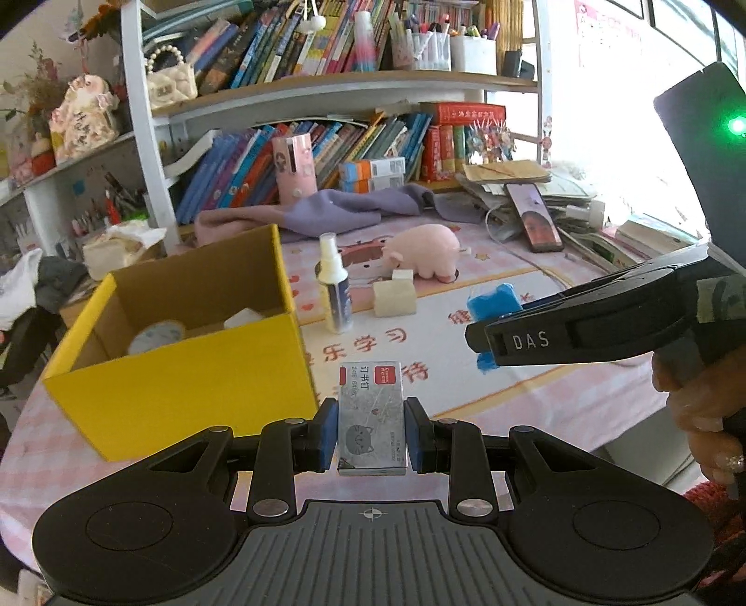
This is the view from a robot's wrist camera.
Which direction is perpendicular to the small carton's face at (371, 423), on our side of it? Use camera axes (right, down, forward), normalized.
[-0.07, -0.59, -0.80]
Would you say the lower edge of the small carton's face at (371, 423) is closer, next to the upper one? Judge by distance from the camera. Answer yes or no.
Yes.
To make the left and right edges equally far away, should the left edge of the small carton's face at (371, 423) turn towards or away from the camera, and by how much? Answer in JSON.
{"turn": "towards", "degrees": 5}
